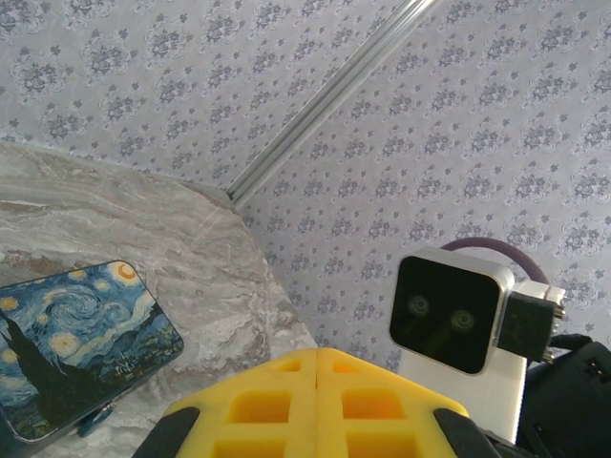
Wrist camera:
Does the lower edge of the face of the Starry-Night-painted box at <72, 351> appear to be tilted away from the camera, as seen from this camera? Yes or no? no
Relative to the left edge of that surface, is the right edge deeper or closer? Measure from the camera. deeper
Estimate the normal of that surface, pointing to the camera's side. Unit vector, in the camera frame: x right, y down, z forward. (0.70, -0.62, -0.36)
